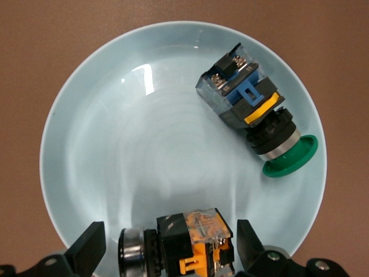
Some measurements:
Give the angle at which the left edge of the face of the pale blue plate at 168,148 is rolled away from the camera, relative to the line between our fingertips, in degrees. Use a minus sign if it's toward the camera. -2
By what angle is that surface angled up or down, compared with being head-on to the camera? Down by 6°.
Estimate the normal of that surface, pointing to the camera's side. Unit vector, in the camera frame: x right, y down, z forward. (0.02, 0.05, -1.00)
